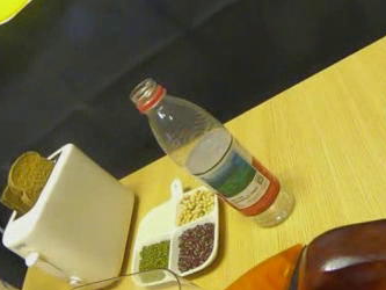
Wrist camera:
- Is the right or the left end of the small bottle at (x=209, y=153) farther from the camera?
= the right end
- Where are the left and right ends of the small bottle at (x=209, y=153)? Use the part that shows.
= (x=137, y=86) and (x=287, y=217)
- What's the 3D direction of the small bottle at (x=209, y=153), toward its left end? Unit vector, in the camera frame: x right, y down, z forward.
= [-0.68, -0.67, -0.31]
